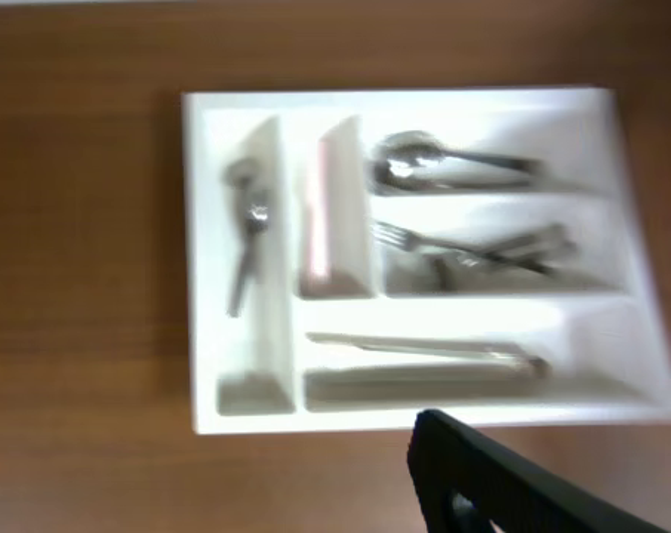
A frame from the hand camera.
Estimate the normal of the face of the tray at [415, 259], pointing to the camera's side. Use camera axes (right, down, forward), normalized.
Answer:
[0.27, -0.20, -0.94]
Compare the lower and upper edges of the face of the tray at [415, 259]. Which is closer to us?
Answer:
The lower edge
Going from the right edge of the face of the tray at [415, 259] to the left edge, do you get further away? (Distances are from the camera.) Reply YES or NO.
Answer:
NO
